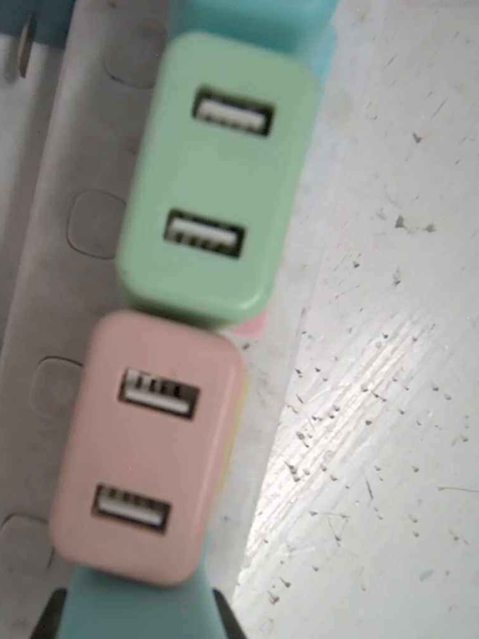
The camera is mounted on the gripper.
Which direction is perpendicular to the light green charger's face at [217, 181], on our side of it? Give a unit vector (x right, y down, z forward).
(0.21, -0.06, -0.98)

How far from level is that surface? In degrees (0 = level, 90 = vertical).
2 deg

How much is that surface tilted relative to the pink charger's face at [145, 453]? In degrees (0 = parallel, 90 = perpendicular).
1 deg

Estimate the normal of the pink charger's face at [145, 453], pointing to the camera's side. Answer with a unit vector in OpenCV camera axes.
(0.21, -0.04, -0.98)

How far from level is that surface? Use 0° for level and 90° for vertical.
1 deg

